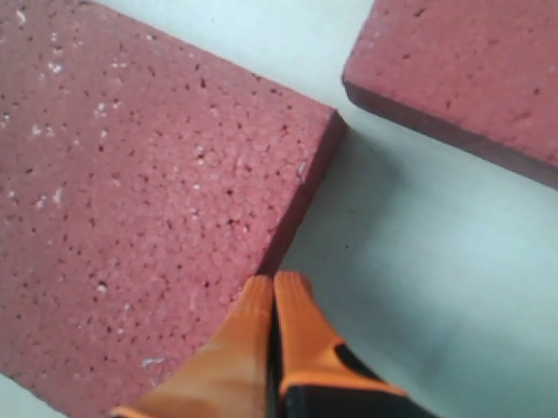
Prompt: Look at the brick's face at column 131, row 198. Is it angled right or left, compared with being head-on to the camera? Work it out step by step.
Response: Normal (right, down, forward): x=-0.22, y=0.08, z=-0.97
Result: Left

